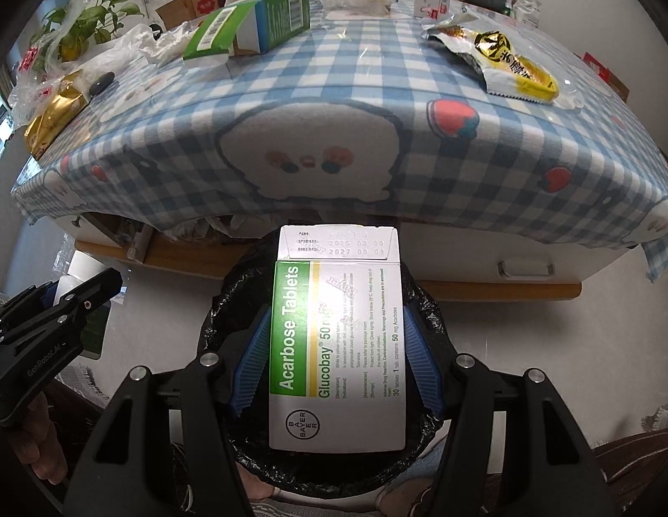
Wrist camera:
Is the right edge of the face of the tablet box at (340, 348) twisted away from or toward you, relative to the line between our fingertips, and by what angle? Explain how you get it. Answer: Normal (right, down, forward): (0.01, -0.37, -0.93)
Line between the fingertips: (1.00, 0.00, -0.02)
Result: away by 2 degrees
